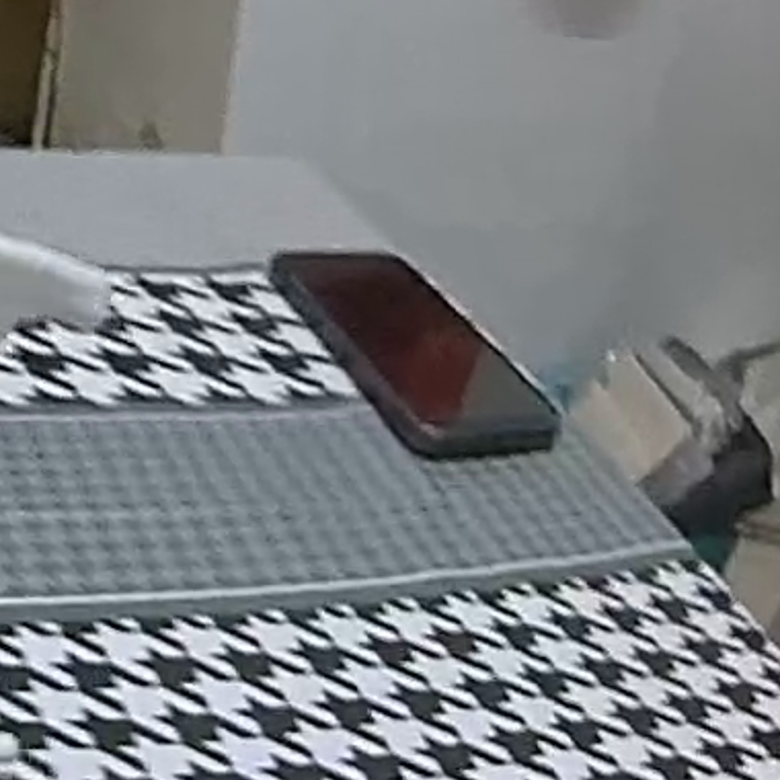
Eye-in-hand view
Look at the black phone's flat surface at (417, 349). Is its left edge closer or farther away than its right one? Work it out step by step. Normal (right, down, forward): x=0.22, y=-0.86, z=-0.45
Result: Closer.
